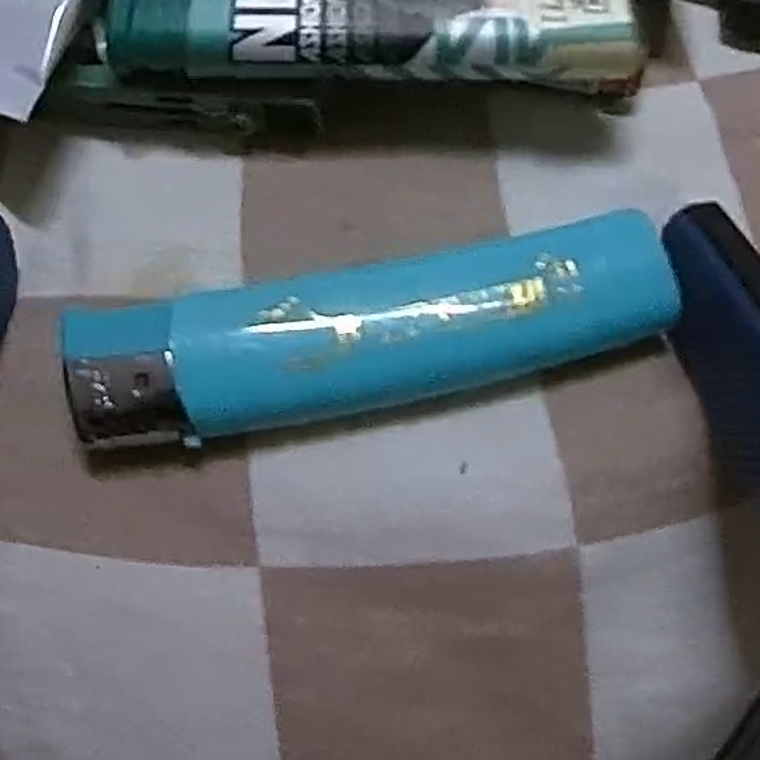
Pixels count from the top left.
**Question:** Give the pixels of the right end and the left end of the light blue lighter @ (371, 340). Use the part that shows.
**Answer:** (673, 259) and (62, 386)

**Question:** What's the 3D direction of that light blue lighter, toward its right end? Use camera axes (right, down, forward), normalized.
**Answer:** x=0.97, y=-0.21, z=0.12

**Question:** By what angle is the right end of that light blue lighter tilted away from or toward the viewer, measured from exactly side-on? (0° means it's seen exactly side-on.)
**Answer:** Away by 8°.

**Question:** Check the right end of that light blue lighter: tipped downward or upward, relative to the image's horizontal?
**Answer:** Up.

